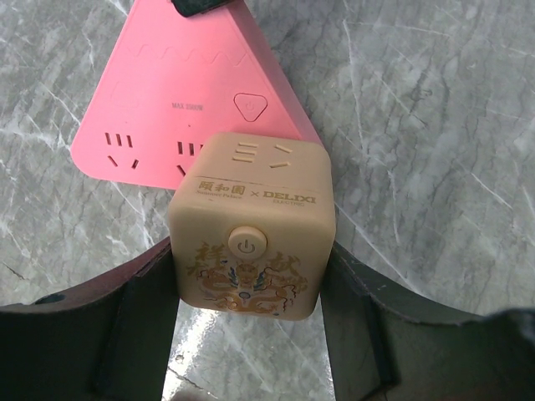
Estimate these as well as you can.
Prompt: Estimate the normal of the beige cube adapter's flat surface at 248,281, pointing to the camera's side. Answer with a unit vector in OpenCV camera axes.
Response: [-0.08, 0.54, -0.84]

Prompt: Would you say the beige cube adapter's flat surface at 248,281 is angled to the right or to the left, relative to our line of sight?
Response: to the left

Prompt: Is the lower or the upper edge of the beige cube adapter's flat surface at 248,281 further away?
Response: the lower edge

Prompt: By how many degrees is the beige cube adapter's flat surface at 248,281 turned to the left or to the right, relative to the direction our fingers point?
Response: 4° to the left

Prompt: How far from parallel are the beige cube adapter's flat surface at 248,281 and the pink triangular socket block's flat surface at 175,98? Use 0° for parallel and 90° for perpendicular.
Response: 5°

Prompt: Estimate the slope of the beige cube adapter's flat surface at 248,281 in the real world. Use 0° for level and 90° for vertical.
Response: 38°

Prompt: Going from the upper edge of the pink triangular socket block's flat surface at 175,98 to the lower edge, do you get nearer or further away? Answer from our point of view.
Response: further away

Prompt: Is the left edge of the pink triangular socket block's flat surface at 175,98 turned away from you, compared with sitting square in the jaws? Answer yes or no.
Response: yes

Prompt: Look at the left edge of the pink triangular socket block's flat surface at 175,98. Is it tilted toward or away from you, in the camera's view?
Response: away from me

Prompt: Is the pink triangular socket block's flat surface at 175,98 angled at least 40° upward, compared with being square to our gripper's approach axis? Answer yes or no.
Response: no

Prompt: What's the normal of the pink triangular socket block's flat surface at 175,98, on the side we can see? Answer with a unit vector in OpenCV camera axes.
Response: [-0.15, 0.49, -0.86]

